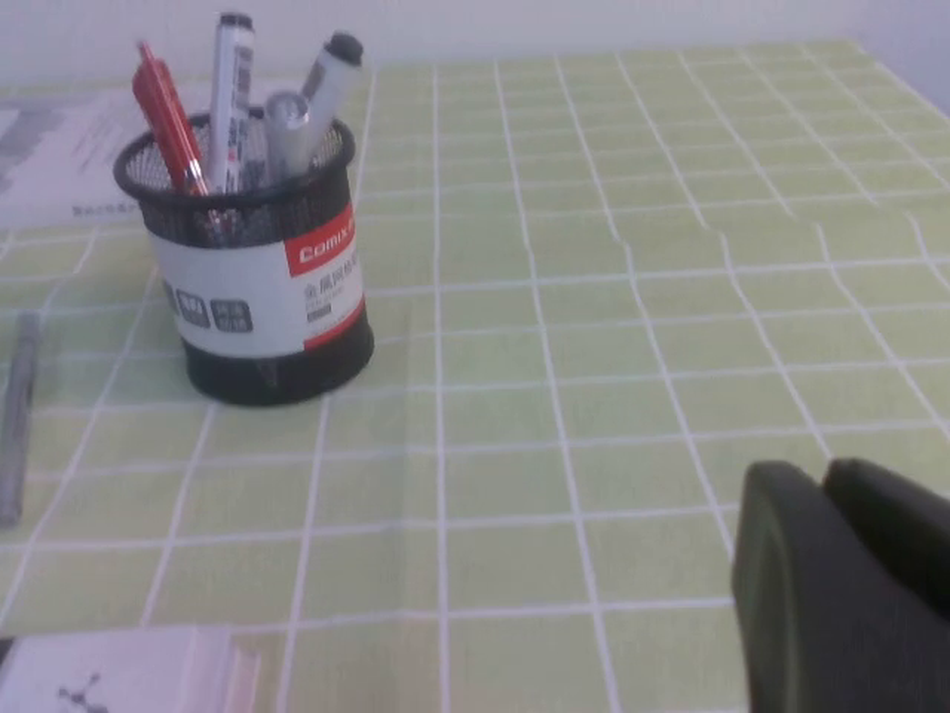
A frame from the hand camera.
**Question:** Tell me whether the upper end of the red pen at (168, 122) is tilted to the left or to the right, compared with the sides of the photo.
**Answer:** left

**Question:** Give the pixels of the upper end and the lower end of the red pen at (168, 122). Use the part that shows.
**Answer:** (138, 42) and (196, 197)

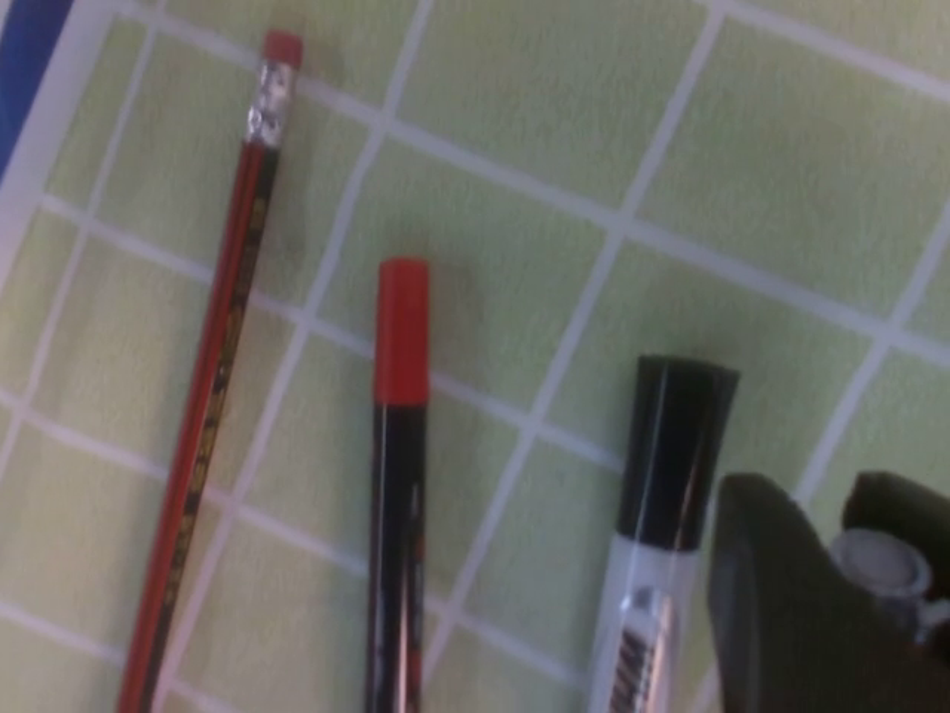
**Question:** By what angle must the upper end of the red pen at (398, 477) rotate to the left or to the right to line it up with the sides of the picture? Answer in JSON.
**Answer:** {"turn": "left", "degrees": 1}

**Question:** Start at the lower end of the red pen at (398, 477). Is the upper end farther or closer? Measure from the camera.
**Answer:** closer

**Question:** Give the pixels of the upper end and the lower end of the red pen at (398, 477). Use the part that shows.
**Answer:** (404, 258) and (392, 712)

